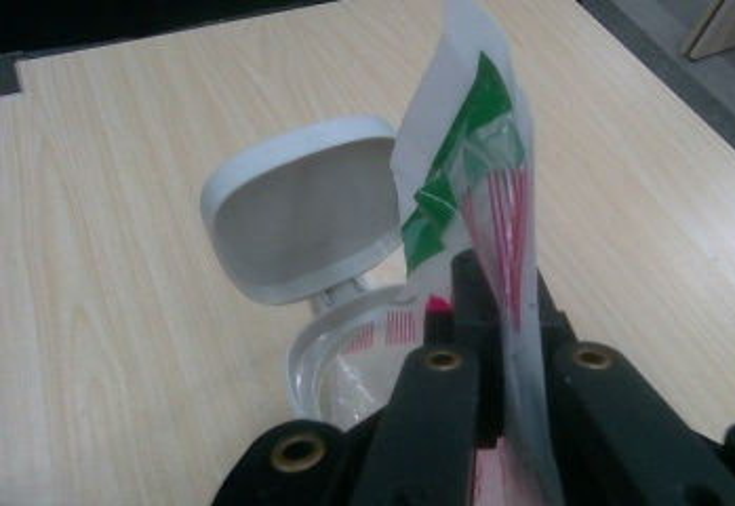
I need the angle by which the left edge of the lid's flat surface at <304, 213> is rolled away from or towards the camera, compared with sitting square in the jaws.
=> towards the camera by 33 degrees
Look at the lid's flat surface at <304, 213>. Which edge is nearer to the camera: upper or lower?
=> the upper edge
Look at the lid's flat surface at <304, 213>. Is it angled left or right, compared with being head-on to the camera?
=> right
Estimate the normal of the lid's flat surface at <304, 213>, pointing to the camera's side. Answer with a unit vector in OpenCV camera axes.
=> [0.48, 0.74, -0.47]
